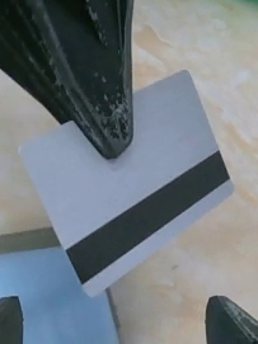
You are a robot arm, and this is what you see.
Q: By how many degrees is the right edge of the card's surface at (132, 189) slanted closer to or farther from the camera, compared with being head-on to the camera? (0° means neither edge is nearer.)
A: Farther from the camera by 40°
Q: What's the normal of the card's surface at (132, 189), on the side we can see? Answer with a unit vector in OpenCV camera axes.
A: x=0.63, y=-0.14, z=-0.77
